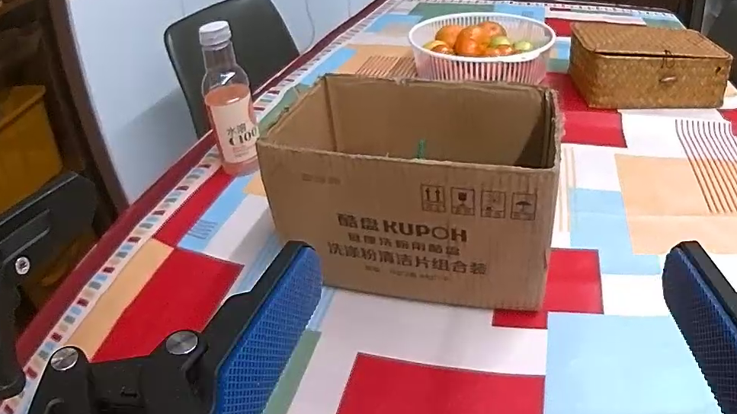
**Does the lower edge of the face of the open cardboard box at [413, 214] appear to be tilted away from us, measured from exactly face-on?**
yes

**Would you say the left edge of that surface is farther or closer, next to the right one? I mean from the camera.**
farther

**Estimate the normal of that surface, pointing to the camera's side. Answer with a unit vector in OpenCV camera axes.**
[-0.32, 0.62, -0.72]

